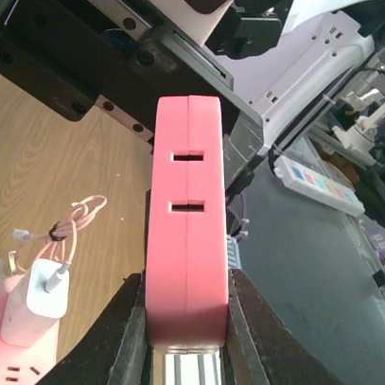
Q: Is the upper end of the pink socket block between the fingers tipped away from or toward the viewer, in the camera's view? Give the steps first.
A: Ends: upper [190, 96]; lower [183, 353]
Axis, lower to upper (right, down, forward): x=0.02, y=-0.92, z=0.39
Result: Away from the viewer.
